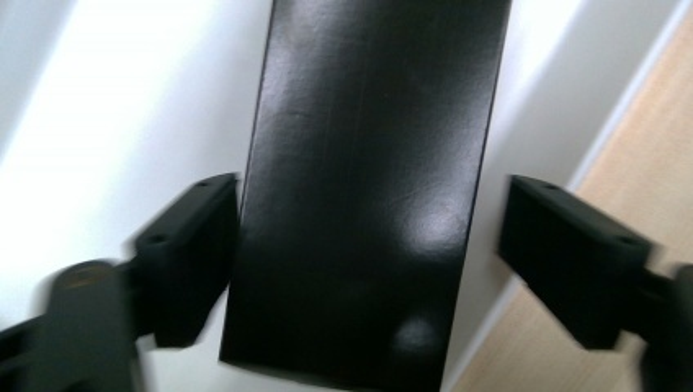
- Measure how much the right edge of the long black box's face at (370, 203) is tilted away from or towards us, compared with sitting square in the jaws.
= 3° towards us.
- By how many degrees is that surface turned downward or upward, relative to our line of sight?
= 2° downward.
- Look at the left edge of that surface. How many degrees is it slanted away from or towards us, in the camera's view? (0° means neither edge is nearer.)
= 0°.
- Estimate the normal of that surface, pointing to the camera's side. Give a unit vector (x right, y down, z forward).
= [-0.06, 0.02, -1.00]
